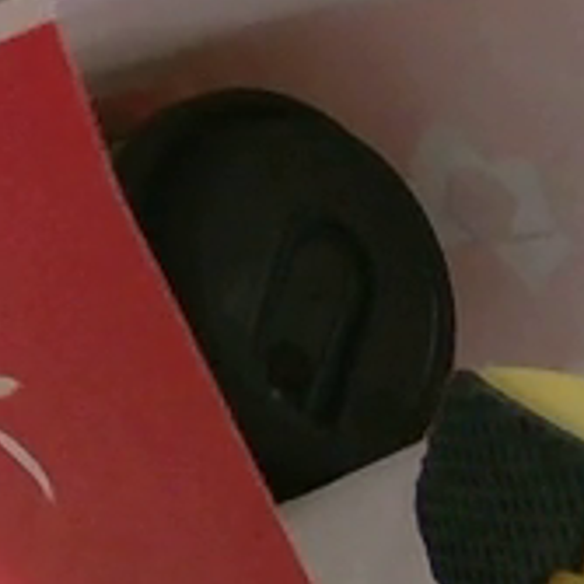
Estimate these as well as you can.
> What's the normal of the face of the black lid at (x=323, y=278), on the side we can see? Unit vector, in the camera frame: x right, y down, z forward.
[0.68, -0.16, -0.72]
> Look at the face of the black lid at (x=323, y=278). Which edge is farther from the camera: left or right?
right
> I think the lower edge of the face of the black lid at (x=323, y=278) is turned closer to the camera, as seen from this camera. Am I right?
yes
